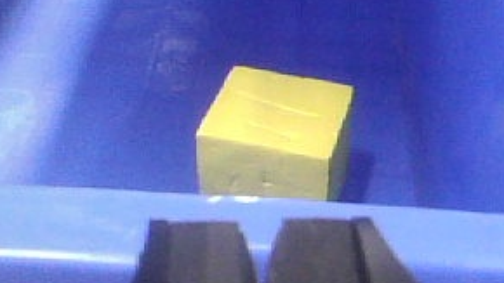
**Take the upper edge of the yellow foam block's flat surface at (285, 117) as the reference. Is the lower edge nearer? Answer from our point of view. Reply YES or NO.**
YES

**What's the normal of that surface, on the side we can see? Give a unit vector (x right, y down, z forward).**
(0.01, -0.77, -0.64)

